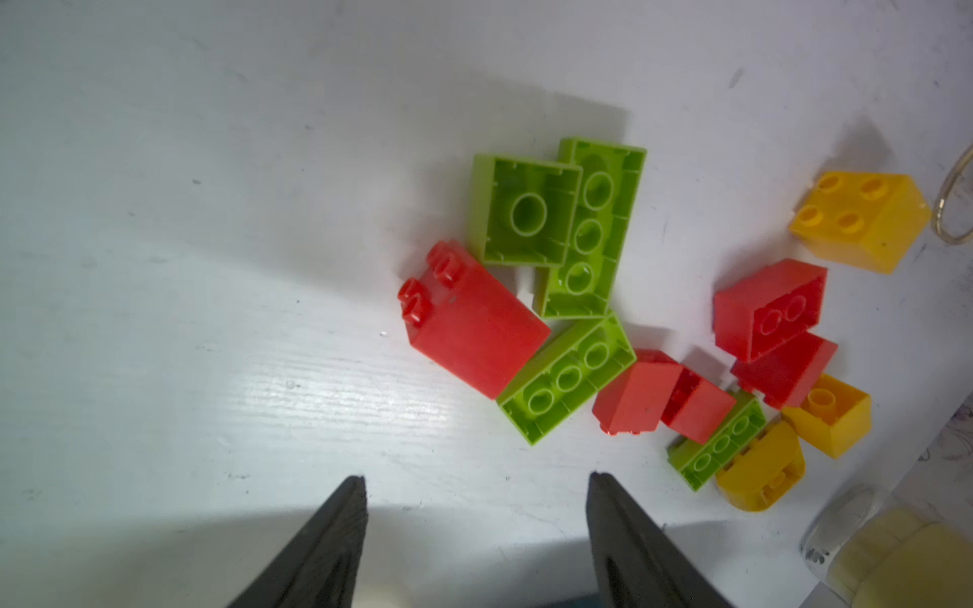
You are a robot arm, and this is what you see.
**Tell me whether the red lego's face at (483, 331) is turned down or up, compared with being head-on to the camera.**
down

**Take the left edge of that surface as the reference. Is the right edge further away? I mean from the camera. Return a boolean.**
true

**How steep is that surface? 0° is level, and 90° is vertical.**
1°

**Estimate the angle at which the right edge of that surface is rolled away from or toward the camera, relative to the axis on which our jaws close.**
away from the camera by 17°

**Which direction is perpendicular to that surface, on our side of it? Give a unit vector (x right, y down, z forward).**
[0.32, 0.36, -0.88]

